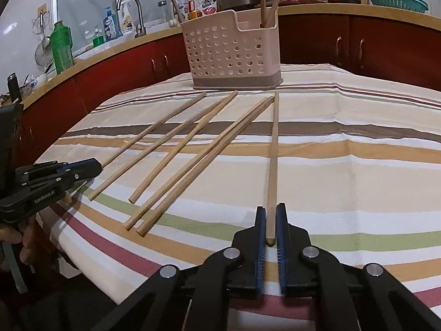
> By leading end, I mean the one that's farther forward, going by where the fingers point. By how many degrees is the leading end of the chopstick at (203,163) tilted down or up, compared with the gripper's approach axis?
28 degrees up
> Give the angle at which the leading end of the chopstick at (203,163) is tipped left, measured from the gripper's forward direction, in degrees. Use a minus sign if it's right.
-27
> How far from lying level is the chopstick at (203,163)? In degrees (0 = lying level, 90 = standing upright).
1 degree
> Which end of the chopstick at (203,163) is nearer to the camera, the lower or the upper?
The lower end
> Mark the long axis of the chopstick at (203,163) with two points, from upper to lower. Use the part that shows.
(272,97) and (139,234)
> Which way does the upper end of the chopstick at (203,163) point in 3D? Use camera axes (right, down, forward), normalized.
(0.56, -0.62, 0.55)
